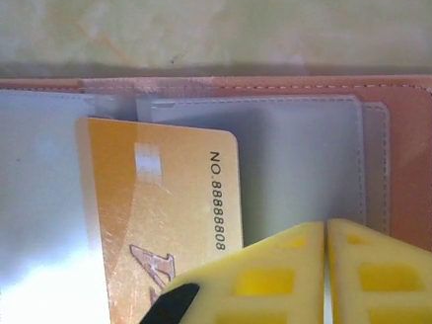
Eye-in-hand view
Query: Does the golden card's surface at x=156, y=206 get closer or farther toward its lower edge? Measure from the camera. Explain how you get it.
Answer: Normal (right, down, forward): [-0.55, 0.31, -0.78]
Result: farther
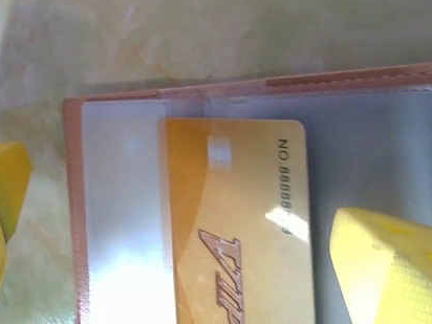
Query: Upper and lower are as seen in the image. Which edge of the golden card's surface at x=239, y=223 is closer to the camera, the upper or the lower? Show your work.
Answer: Normal (right, down, forward): [-0.57, 0.16, -0.80]
Result: upper
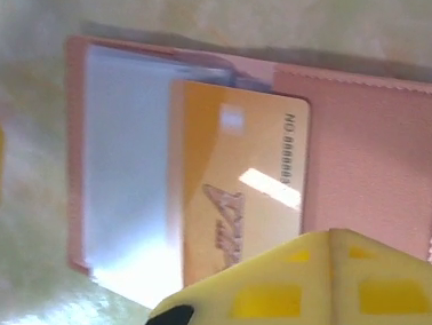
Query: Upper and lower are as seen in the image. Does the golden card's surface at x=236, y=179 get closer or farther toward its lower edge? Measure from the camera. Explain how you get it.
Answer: Normal (right, down, forward): [-0.65, 0.23, -0.73]
Result: farther
